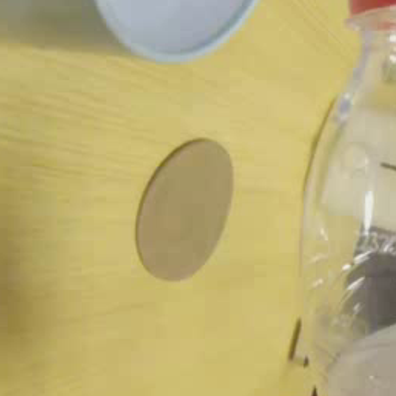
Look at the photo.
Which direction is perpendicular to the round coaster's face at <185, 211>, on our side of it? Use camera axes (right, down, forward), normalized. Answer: x=0.78, y=0.28, z=-0.56
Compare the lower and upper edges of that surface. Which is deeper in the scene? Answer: The lower edge.
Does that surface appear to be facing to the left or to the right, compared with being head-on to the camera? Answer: To the right.
